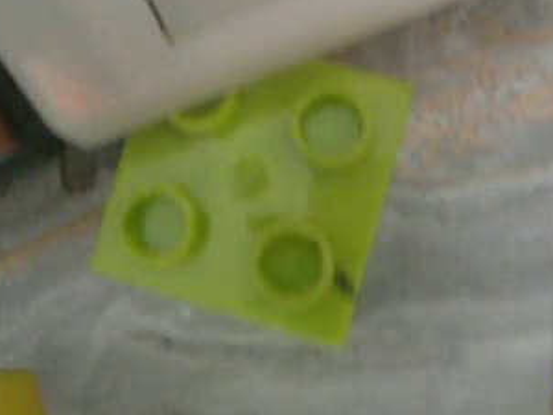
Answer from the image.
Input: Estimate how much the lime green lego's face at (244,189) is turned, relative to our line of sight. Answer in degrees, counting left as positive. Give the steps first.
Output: Normal (right, down, forward): (-0.13, -0.02, -0.99)
Result: 10
